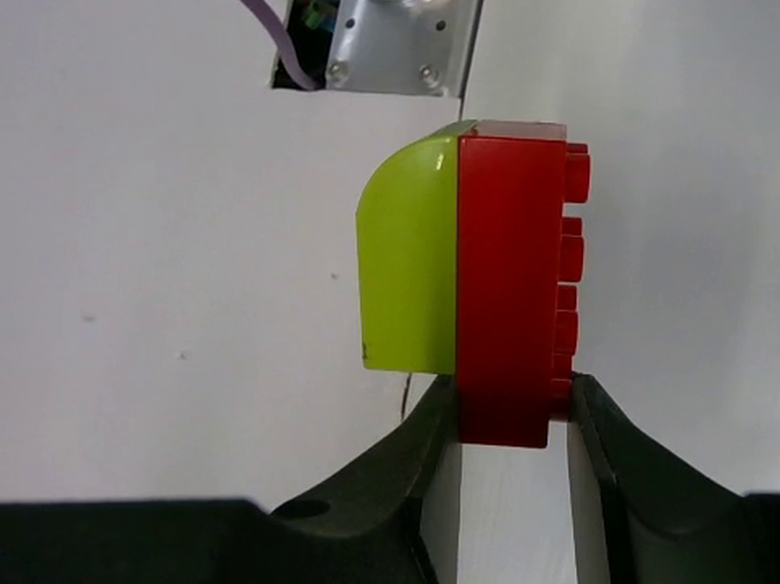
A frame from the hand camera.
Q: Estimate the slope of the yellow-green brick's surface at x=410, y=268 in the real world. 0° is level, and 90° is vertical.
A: 26°
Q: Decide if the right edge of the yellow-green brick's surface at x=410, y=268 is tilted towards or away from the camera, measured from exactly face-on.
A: towards
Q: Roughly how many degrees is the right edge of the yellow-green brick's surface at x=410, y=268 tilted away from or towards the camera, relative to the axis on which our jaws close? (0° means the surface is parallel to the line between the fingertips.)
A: 8° towards
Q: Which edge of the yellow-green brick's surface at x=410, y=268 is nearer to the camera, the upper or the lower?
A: upper
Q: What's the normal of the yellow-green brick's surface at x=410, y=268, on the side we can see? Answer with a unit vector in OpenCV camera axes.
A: x=-0.33, y=0.31, z=-0.89
